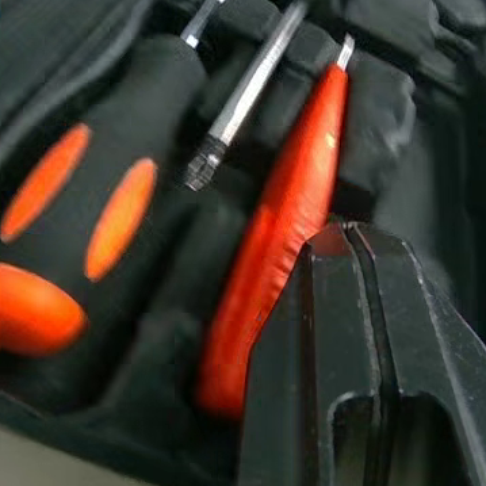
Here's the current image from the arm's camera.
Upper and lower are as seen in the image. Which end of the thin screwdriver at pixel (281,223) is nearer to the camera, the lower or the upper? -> Lower.
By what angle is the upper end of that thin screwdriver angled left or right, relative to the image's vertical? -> Right by 23 degrees.
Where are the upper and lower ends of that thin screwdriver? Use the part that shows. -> (360,40) and (202,408)
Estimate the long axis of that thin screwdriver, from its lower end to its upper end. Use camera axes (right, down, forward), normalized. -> [0.35, -0.75, 0.56]
